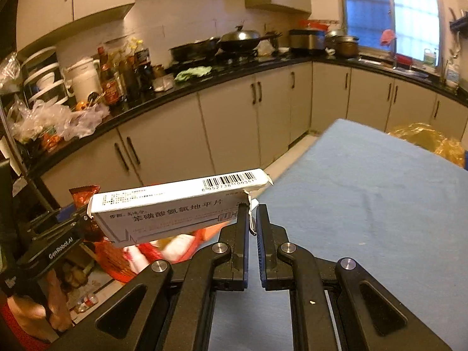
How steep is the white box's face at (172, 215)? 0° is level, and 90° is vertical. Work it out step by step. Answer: Normal (right, down, forward): x=0.40, y=0.60, z=-0.69
Up: x=-0.12, y=-0.75, z=-0.65
Result: 87°
